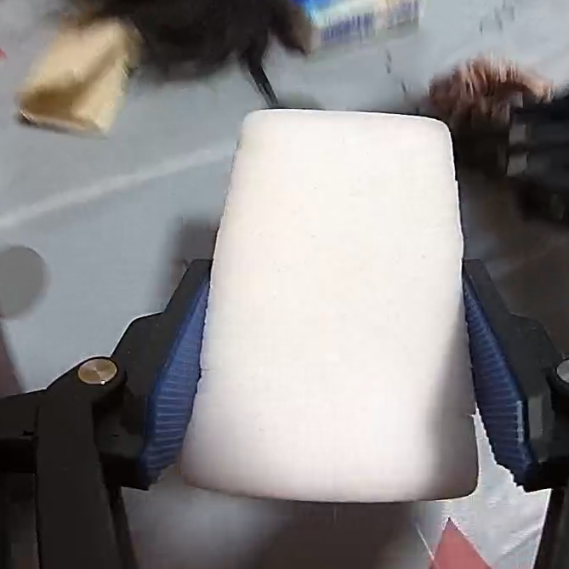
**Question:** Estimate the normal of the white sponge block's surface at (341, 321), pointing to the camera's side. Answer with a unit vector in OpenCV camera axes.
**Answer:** x=-0.05, y=-0.37, z=-0.93

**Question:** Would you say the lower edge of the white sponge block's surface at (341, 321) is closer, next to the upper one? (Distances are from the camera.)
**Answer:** yes

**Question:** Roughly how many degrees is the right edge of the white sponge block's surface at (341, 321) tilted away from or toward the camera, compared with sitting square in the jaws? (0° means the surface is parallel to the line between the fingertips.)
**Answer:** away from the camera by 1 deg

